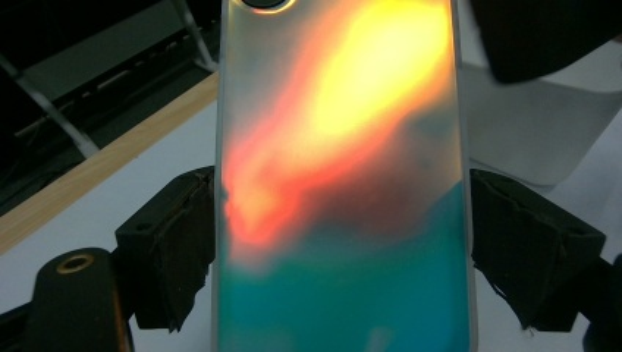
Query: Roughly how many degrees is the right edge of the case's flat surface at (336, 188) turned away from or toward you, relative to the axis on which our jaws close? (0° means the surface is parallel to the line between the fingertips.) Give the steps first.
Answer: Normal (right, down, forward): (-0.03, -0.04, -1.00)
Line between the fingertips: (1.00, 0.00, 0.00)
Result: toward me by 2°
